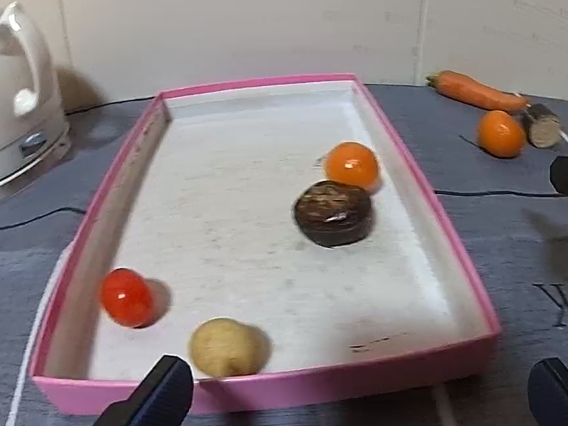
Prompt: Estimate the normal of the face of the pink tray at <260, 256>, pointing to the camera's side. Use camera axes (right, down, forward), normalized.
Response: [-0.07, -0.79, -0.60]

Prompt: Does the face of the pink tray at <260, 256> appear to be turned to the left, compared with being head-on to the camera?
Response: Yes.

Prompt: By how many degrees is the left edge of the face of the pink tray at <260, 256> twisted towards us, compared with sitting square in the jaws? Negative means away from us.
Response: 2

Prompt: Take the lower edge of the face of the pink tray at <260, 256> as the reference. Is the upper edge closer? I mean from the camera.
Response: No.

